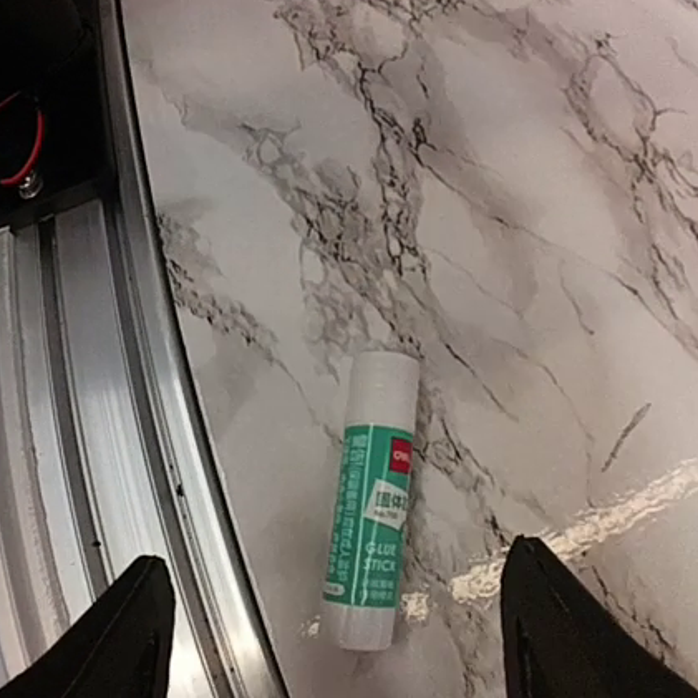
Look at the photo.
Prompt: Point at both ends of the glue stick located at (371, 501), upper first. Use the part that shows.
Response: (386, 352) and (353, 650)

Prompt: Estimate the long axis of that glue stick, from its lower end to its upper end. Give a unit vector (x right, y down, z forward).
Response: [0.11, -0.93, 0.35]

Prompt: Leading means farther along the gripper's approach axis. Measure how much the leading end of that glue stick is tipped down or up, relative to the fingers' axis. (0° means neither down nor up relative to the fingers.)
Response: 39° up

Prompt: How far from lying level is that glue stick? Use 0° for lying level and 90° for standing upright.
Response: 0°

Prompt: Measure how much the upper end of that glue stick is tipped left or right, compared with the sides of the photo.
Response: 6° right

